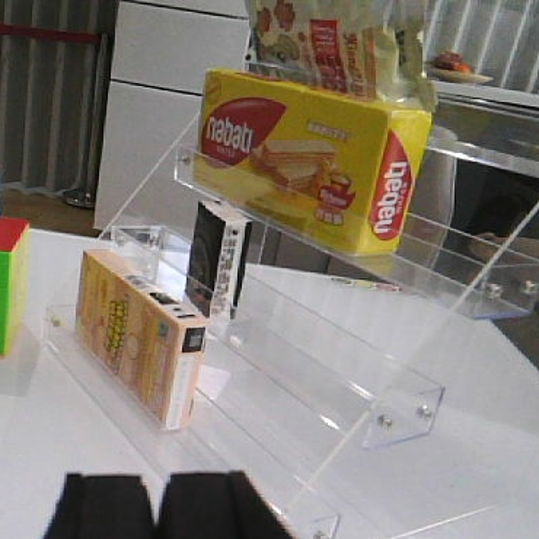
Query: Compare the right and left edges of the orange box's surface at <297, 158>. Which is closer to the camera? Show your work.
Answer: Normal (right, down, forward): (-0.76, 0.06, -0.64)
Result: The right edge
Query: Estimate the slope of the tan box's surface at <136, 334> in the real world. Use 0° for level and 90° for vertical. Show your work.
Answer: Normal (right, down, forward): (-0.76, 0.02, -0.65)
Up: (0.21, -0.93, -0.30)
Result: 89°
